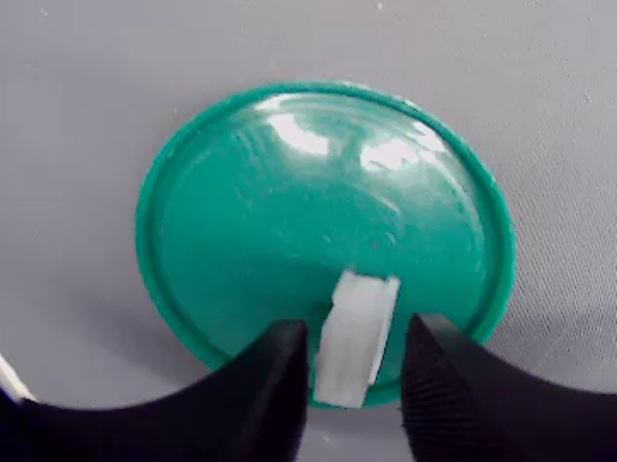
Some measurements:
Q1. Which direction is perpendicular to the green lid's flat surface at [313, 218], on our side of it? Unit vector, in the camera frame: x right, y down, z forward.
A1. (-0.14, 0.31, -0.94)

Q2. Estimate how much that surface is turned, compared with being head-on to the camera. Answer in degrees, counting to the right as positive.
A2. -8

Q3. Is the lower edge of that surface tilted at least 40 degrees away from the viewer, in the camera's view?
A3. No

